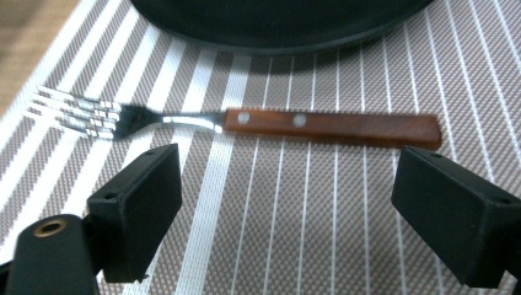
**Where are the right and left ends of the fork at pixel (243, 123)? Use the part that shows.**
(442, 130) and (26, 116)

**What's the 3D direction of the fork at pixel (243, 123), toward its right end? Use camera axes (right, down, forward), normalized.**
[0.97, 0.06, -0.25]

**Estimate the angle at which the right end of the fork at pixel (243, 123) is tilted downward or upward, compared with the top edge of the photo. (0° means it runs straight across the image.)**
Down by 2 deg

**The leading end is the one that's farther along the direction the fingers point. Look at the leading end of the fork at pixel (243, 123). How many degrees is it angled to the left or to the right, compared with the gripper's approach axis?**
Left by 75 deg

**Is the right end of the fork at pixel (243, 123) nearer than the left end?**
Yes

